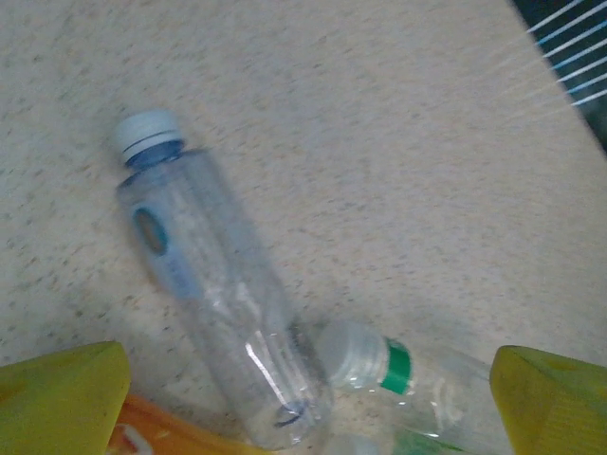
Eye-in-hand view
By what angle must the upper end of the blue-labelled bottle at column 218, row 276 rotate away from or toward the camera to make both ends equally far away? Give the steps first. Ends: upper column 133, row 116; lower column 306, row 437
Axis, lower to upper (right, down, forward): (-0.46, -0.89, -0.07)
Result: Turn it away from the camera by 5°
